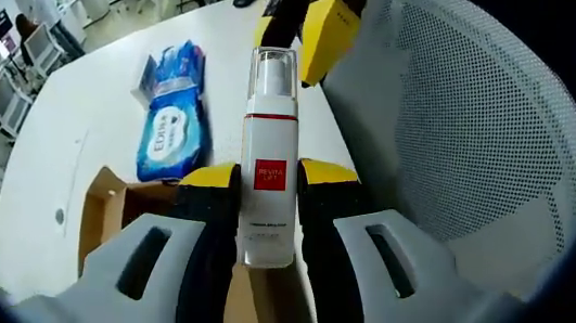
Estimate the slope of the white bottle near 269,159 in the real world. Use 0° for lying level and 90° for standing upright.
18°
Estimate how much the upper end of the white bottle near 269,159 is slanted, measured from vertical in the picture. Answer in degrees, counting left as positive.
-4
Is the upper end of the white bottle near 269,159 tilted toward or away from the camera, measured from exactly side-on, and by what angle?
7° away
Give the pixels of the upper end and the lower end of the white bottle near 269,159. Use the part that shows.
276,48 and 262,267
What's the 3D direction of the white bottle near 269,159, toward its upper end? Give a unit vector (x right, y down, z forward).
(0.04, -1.00, 0.08)
